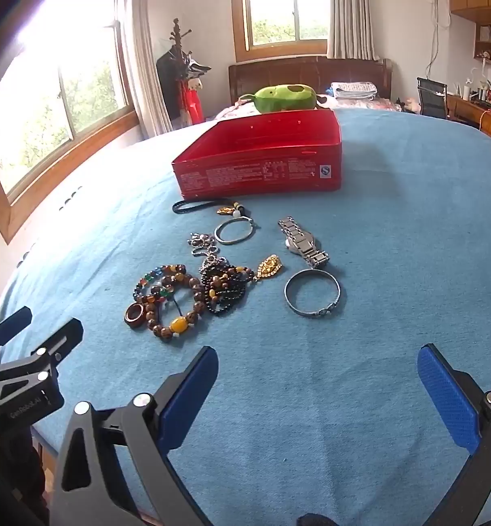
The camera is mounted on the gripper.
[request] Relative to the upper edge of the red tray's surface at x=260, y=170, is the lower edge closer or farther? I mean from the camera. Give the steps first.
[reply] Normal (right, down, forward): x=-0.19, y=0.72, z=-0.67
Result: Farther.
